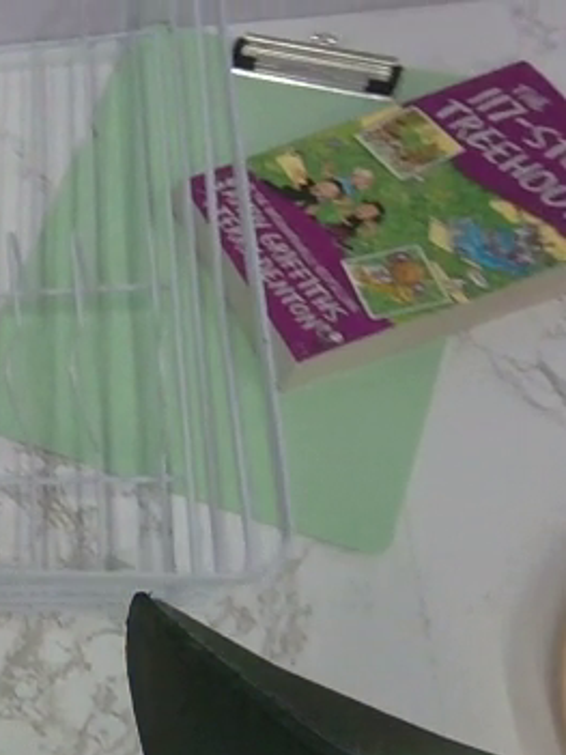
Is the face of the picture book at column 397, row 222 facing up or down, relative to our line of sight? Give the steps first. Normal (right, down, forward): (0.21, -0.54, -0.81)
Result: up
